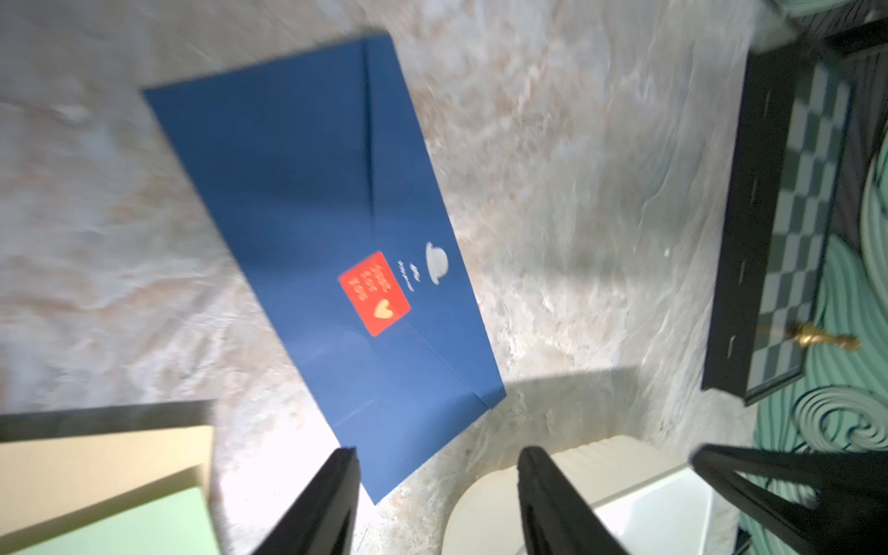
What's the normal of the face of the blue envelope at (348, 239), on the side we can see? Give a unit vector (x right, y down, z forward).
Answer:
(0.48, 0.13, -0.87)
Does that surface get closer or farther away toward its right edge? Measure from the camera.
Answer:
Farther away.
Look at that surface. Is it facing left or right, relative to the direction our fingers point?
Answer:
Right.
